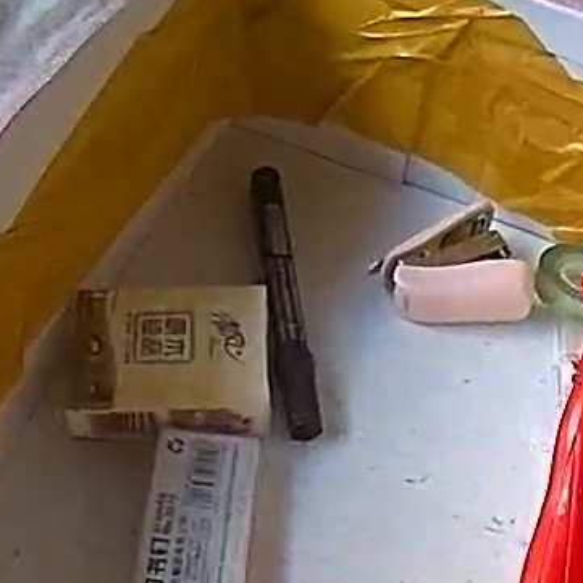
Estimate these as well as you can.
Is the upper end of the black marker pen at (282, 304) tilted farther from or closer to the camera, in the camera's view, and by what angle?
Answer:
farther from the camera by 37°
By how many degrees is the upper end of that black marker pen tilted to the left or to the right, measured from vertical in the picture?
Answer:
to the left by 8°
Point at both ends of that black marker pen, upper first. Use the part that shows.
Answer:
(265, 166) and (303, 441)
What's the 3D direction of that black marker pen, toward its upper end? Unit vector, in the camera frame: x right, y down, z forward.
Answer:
[-0.12, -0.80, 0.59]
